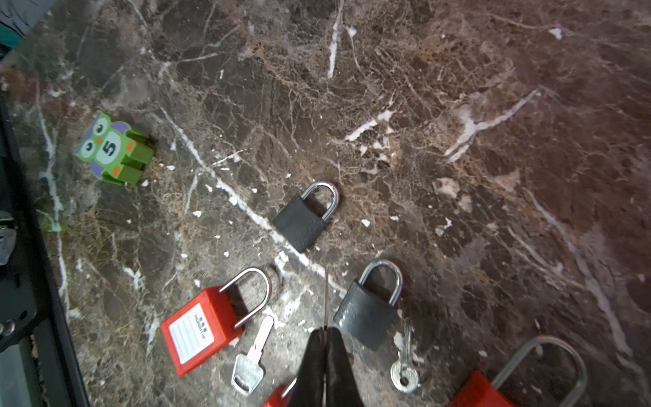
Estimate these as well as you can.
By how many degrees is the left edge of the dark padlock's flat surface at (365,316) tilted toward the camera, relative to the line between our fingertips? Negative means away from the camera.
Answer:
-13
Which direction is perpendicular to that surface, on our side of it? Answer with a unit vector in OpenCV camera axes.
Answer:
(-0.21, -0.17, -0.96)
